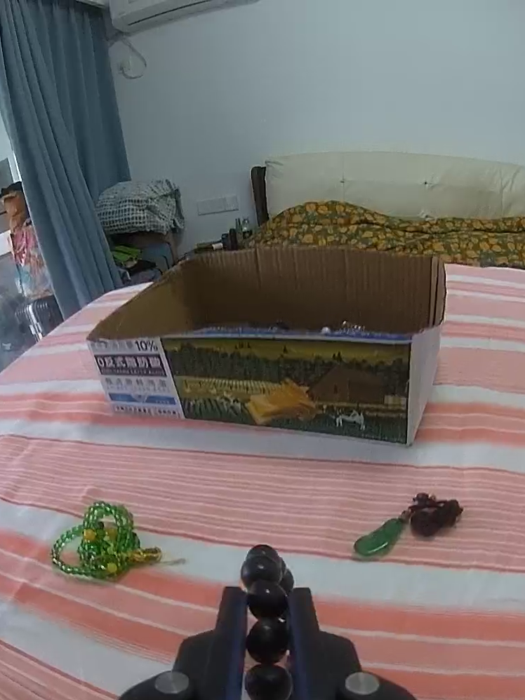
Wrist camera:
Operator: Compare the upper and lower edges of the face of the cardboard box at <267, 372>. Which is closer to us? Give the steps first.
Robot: Normal (right, down, forward): (-0.36, 0.46, -0.82)
Result: Upper.
